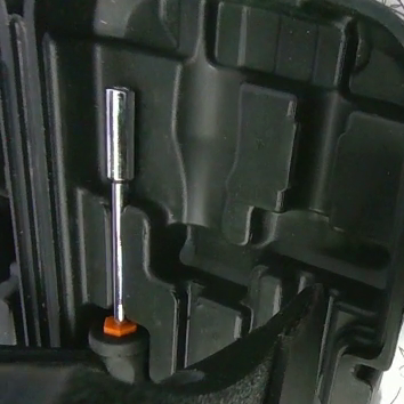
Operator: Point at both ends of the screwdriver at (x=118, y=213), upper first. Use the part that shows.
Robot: (x=120, y=87) and (x=117, y=337)
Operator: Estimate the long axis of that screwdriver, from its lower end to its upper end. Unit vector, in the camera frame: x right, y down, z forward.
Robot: [0.08, -0.96, -0.26]
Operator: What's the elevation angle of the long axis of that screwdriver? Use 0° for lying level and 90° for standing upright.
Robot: 5°
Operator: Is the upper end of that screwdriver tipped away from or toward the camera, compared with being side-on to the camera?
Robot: toward the camera
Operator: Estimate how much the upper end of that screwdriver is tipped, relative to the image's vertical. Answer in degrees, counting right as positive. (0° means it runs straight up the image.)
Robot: 1
